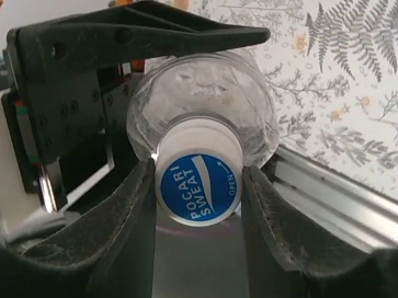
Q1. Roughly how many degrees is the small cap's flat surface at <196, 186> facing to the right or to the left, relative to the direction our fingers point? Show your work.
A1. Normal (right, down, forward): x=-0.07, y=0.37, z=-0.92
Fingers: x=0.02, y=-0.81, z=0.59
Result: 3 degrees to the left

